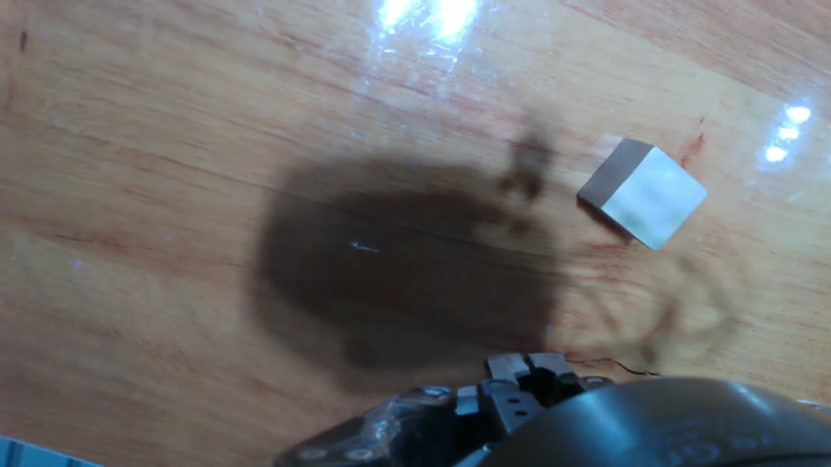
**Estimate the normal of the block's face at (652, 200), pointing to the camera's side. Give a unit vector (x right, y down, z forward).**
(0.03, 0.26, -0.97)

